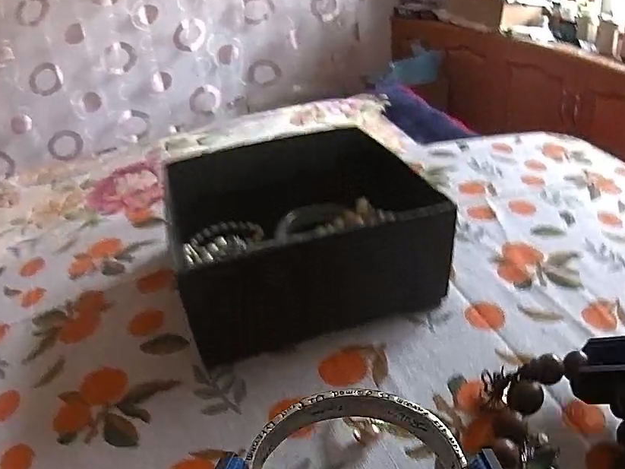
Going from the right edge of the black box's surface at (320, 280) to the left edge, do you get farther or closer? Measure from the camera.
Closer

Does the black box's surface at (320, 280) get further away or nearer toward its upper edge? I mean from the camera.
Nearer

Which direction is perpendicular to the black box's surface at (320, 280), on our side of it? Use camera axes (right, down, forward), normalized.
[0.30, 0.49, -0.82]

